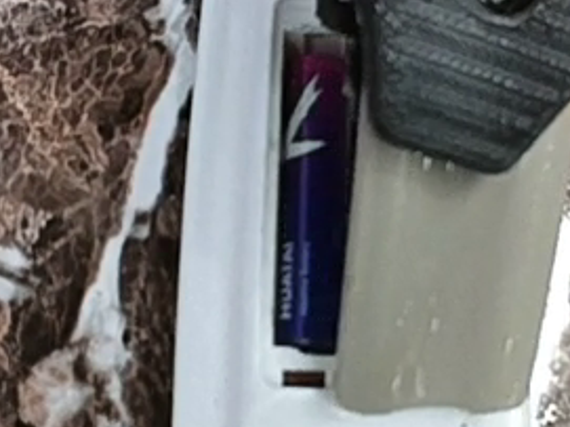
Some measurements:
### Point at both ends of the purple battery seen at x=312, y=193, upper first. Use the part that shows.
x=324, y=34 and x=301, y=352

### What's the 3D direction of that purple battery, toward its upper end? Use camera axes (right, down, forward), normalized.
x=0.08, y=-0.94, z=0.33

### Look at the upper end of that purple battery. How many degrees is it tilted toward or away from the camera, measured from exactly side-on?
Away by 22°

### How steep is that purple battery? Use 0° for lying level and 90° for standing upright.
1°

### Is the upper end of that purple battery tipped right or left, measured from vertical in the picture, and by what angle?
Right by 4°

